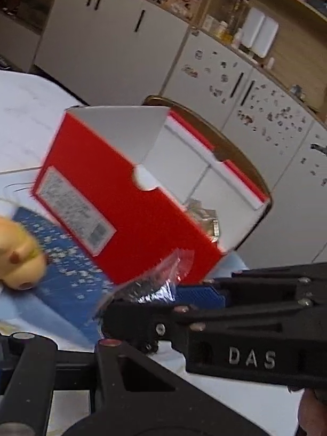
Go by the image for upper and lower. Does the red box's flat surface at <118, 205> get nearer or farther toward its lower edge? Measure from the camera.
Farther
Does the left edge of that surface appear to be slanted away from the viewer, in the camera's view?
Yes
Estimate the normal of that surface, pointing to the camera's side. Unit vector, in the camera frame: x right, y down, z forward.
(-0.40, 0.22, -0.89)
